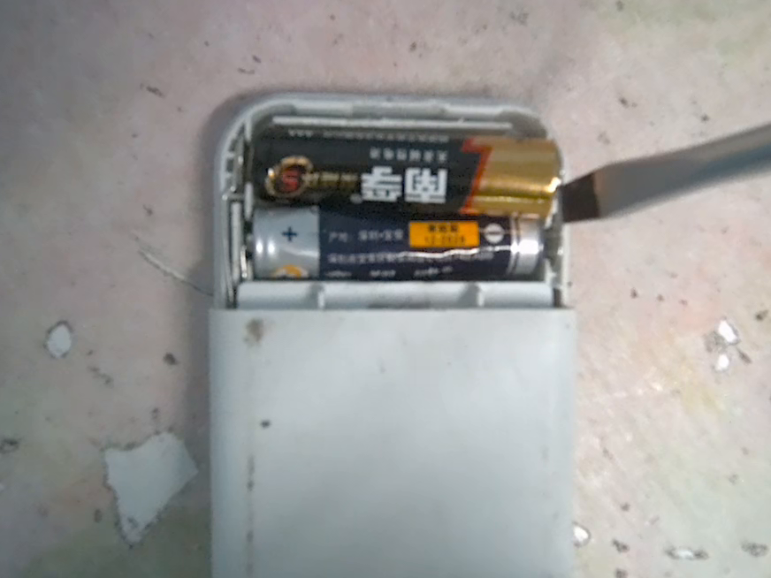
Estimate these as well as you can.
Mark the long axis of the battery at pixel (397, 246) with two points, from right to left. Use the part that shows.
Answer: (543, 255) and (251, 238)
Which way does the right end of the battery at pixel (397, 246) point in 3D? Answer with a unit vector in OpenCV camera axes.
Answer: x=1.00, y=0.05, z=0.08
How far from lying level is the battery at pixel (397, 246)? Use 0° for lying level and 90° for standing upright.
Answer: 1°
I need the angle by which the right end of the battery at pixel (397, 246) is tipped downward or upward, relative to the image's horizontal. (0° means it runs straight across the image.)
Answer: down by 3°
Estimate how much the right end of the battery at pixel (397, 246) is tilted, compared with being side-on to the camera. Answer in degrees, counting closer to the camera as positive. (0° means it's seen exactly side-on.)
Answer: -6
